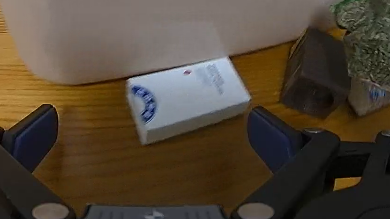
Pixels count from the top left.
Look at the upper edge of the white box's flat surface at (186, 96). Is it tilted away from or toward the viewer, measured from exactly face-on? away from the viewer
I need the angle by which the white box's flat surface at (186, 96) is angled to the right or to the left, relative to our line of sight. to the right by 11°
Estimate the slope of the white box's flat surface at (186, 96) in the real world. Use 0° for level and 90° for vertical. 1°
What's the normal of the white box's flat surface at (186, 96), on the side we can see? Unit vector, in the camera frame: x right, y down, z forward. [0.19, -0.44, -0.88]
